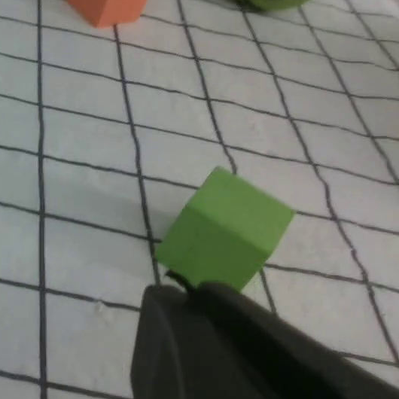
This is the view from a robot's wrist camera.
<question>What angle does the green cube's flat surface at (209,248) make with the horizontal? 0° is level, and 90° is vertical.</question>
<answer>89 degrees</answer>
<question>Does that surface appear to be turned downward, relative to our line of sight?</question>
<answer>yes</answer>
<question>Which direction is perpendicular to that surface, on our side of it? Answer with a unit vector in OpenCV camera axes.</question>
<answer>x=-0.34, y=0.48, z=-0.81</answer>
